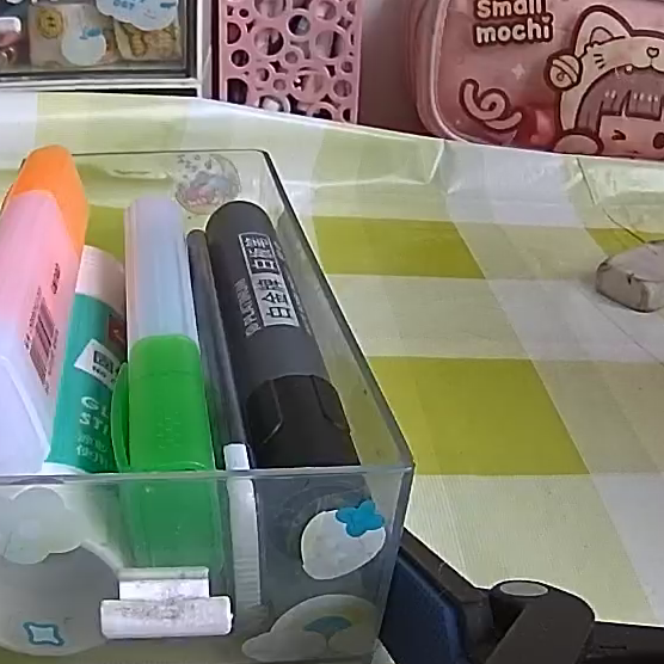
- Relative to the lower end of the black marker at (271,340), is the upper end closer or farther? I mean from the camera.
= Farther
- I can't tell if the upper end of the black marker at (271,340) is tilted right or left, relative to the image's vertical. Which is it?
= Left
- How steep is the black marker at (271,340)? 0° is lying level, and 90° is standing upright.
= 4°
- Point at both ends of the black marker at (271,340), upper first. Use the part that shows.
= (233,201) and (308,480)
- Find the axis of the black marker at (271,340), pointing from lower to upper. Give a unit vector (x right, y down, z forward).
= x=-0.20, y=-0.53, z=0.82
